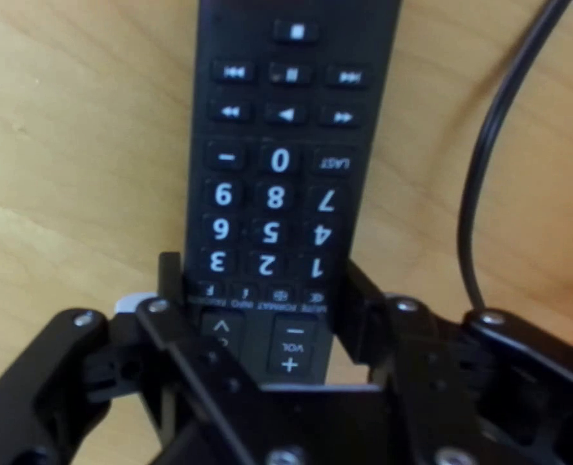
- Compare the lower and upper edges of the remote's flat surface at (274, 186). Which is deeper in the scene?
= lower
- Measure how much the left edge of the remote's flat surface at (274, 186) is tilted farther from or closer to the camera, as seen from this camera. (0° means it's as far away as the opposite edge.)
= 9 degrees closer
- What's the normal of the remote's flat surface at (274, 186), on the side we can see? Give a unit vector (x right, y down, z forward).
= [0.17, 0.35, -0.92]
